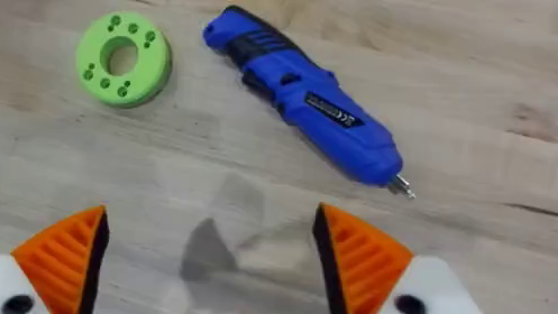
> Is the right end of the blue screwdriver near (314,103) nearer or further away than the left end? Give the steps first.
Ends: right (413,198); left (218,11)
Axis, left to right (right, down, forward): (0.69, 0.71, -0.15)
Result: nearer
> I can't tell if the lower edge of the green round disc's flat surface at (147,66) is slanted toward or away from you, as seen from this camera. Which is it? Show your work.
Normal (right, down, forward): (0.02, -0.16, -0.99)
Result: toward me
